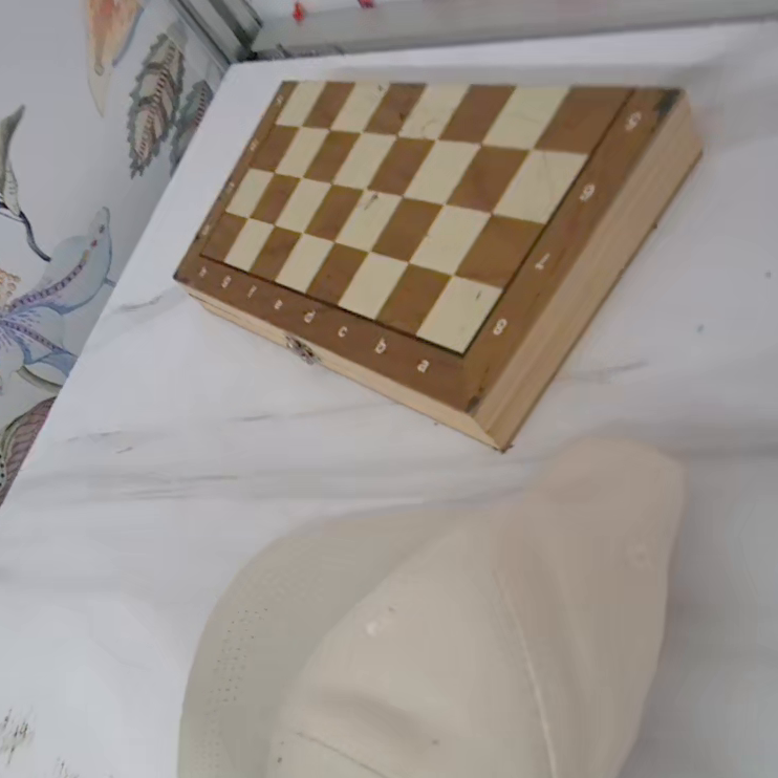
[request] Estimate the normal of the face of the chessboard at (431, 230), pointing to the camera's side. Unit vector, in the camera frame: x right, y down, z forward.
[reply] [-0.53, -0.47, -0.71]
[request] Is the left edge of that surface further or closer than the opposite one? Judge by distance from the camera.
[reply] further
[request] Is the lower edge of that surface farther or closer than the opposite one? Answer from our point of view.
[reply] closer
